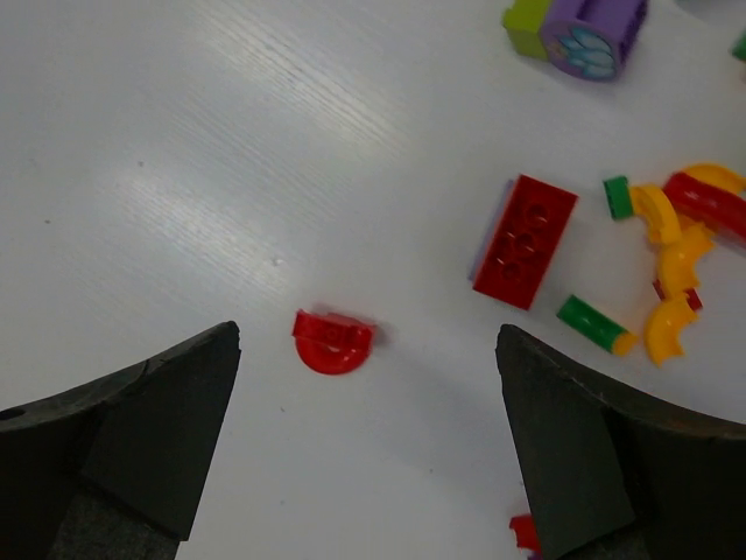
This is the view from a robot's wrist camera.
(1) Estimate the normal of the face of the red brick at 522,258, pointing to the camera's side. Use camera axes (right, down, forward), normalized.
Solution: (-0.18, 0.08, -0.98)
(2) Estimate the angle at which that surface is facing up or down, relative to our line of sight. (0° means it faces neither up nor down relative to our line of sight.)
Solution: down by 2 deg
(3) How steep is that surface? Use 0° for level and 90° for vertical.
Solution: 5 deg
